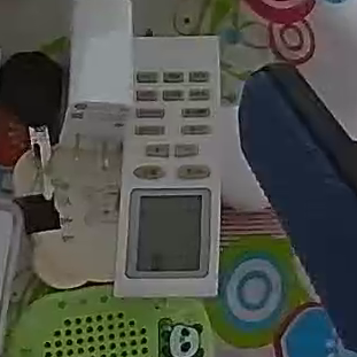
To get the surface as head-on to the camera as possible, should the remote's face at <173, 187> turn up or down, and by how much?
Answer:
Turn it 9° down.
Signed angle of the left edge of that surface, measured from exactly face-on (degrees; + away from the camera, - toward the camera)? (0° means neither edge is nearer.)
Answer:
-5
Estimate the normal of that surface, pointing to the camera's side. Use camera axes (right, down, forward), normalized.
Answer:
[0.09, -0.17, -0.98]
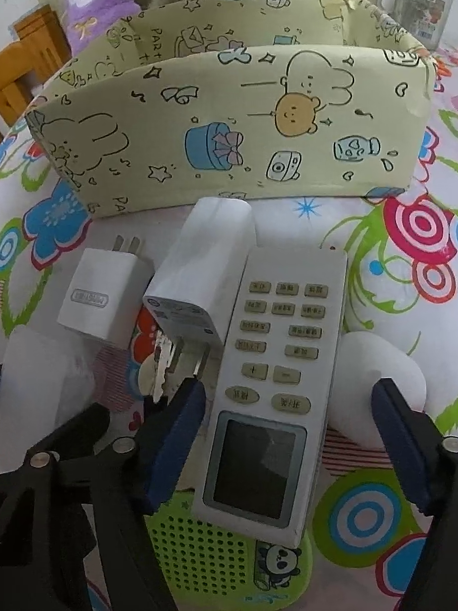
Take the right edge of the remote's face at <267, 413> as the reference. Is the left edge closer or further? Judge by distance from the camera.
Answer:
Further.
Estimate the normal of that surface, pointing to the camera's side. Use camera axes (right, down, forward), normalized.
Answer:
[-0.37, -0.37, -0.85]
